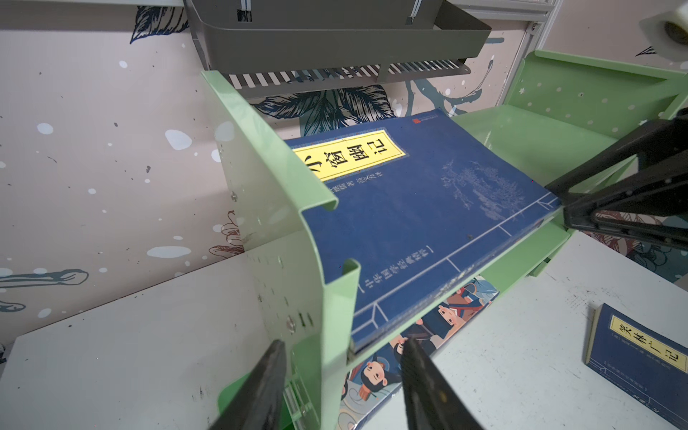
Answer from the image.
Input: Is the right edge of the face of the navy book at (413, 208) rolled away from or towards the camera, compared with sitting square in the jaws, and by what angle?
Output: Away from the camera by 8°.
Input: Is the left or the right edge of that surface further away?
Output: The right edge.
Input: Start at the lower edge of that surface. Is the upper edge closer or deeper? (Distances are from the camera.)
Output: Deeper.
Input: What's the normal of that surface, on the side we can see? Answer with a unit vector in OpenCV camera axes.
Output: [0.14, -0.64, -0.75]
